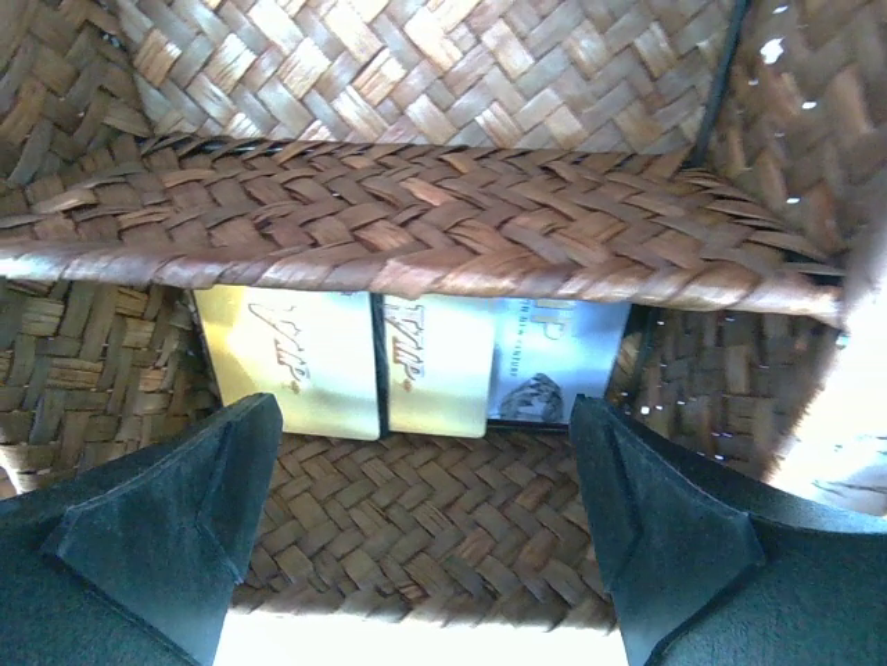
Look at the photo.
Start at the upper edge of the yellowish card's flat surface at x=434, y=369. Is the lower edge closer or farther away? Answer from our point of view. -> Farther away.
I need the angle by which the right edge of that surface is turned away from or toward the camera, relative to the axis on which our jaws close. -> Toward the camera by 2°.
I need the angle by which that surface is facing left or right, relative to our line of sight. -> Left by 4°.
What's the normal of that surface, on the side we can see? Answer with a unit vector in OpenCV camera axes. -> (-0.05, 0.54, -0.84)
